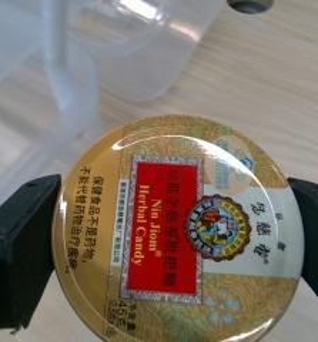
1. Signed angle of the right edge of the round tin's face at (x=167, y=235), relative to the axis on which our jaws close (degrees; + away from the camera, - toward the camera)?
-2
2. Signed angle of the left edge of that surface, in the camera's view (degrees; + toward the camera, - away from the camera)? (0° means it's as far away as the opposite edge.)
3
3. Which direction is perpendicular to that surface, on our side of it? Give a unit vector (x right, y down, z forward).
(0.03, -0.33, -0.94)
